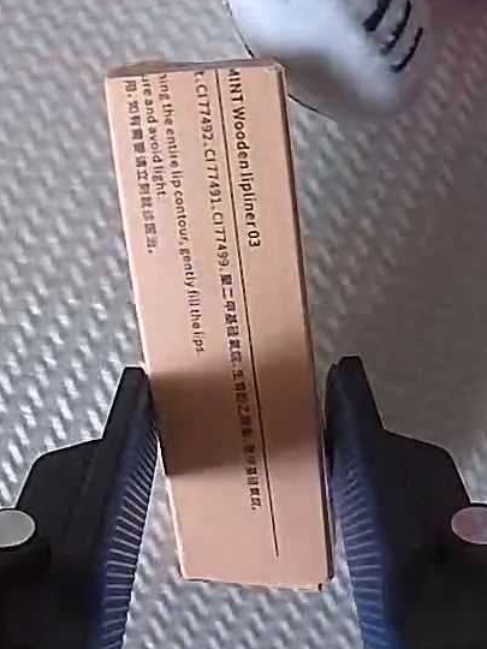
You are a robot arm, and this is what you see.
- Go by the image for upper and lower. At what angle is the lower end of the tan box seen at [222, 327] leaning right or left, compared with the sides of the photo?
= 8 degrees right
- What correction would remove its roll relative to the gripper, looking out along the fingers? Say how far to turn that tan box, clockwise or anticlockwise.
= Turn it 7 degrees clockwise
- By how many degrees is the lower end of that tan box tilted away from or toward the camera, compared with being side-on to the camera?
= 20 degrees away
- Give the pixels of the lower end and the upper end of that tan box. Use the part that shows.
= [258, 595] and [188, 59]
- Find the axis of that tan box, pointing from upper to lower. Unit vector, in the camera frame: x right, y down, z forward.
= (0.12, 0.95, 0.30)
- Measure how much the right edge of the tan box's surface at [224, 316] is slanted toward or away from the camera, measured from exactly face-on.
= 7 degrees toward
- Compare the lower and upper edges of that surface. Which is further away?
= Lower
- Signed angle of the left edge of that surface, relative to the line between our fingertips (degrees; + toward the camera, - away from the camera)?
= -6
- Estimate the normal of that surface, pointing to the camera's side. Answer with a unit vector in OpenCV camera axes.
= (-0.08, 0.31, -0.95)
